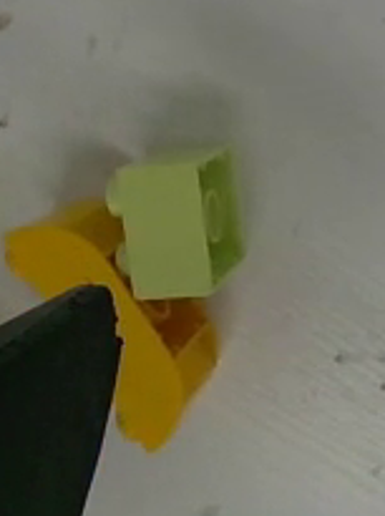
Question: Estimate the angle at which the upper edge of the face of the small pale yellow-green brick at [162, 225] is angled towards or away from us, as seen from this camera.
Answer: Towards by 12 deg.

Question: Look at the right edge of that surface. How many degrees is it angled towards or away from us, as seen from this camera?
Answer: Towards by 17 deg.

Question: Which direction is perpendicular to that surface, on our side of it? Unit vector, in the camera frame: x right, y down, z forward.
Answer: [-0.25, 0.23, -0.94]

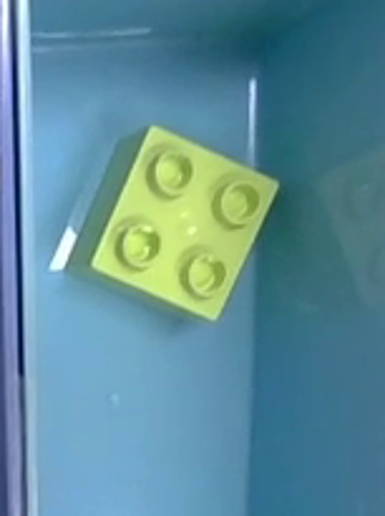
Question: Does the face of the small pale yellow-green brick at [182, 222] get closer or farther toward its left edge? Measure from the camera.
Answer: Closer.

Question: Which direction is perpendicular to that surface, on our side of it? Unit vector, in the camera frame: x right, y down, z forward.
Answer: [0.36, -0.03, -0.93]

